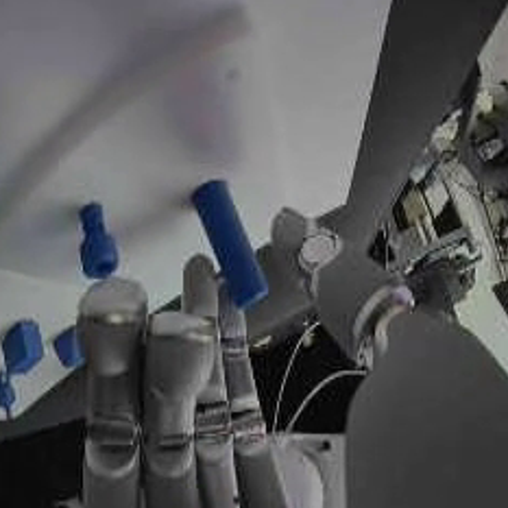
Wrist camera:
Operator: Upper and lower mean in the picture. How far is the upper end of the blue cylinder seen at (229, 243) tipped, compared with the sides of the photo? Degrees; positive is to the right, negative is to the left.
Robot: -21
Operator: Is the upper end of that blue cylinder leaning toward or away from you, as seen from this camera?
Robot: away from me
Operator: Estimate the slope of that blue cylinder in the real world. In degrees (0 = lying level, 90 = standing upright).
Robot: 87 degrees
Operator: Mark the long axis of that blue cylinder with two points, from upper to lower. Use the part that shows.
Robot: (206, 183) and (253, 303)
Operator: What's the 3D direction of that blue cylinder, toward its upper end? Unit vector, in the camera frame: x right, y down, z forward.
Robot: x=-0.43, y=-0.83, z=0.35
